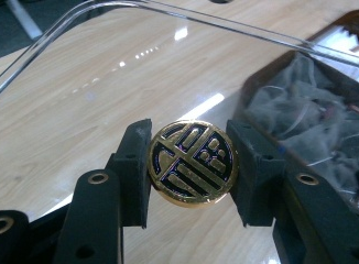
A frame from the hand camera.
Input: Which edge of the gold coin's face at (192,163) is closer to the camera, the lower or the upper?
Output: Lower
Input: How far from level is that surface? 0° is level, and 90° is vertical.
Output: 8°
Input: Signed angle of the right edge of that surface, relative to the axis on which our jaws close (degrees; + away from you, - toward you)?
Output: -5
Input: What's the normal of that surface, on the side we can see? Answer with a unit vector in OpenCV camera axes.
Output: [-0.03, -0.44, -0.90]
